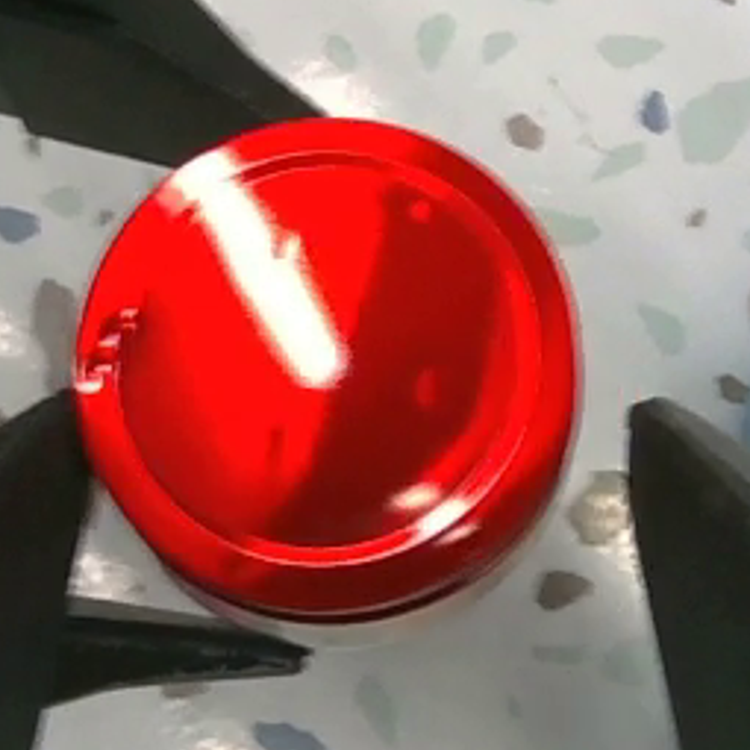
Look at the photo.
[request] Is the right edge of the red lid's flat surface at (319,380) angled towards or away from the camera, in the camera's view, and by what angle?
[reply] 8° towards
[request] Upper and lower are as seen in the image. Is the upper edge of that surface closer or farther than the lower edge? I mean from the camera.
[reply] farther
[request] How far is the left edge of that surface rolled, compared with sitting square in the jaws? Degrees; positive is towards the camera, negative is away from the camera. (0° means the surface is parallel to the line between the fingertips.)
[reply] -6
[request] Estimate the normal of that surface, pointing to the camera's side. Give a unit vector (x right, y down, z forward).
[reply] (-0.10, -0.18, -0.98)
